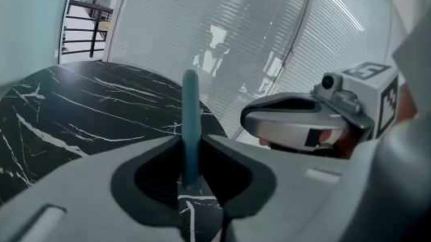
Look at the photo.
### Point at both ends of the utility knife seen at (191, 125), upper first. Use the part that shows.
(190, 69) and (192, 187)

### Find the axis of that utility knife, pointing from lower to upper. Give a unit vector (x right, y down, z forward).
[-0.08, -0.99, 0.15]

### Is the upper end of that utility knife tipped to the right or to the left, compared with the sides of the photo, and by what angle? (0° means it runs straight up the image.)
Left by 1 deg.

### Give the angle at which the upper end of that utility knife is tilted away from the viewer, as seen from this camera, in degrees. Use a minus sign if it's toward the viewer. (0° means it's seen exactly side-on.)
9

